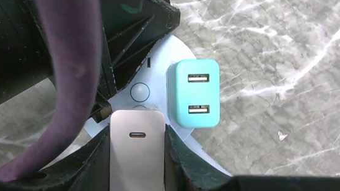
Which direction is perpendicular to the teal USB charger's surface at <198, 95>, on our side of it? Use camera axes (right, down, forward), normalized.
(0.06, -0.02, -1.00)

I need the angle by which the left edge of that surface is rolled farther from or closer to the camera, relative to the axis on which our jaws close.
farther from the camera by 1 degree

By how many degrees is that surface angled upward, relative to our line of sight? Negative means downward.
1

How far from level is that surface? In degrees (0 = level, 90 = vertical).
4 degrees

